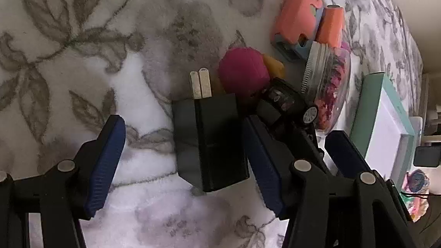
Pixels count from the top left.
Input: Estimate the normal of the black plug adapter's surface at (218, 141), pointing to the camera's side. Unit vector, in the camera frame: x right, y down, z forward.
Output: [0.42, -0.02, -0.91]
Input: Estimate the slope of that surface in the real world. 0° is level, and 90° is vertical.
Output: 9°
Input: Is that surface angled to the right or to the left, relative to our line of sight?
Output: to the right
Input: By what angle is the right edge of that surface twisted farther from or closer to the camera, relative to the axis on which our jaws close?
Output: 15° farther from the camera
